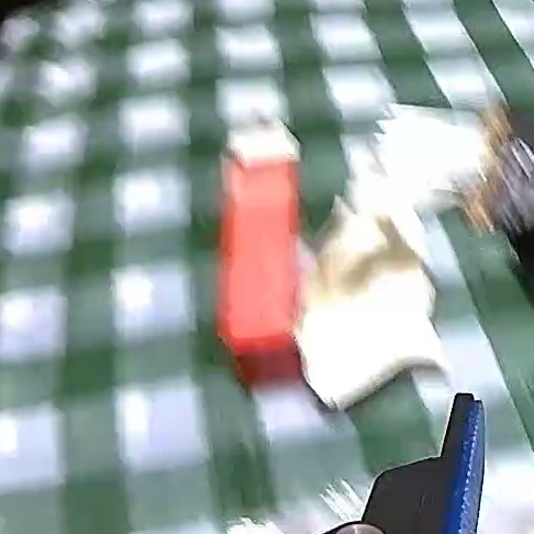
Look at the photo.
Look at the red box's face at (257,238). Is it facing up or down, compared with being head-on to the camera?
up
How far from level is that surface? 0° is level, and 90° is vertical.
4 deg
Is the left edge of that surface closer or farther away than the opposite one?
farther away
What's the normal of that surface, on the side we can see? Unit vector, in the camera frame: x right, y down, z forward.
[-0.18, -0.61, -0.77]
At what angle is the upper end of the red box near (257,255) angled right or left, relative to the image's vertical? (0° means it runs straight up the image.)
0 deg
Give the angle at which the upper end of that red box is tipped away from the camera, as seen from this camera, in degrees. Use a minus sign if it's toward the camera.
40
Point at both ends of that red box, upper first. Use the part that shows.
(262,125) and (260,385)
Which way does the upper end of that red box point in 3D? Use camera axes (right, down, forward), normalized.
[0.00, -0.79, 0.61]
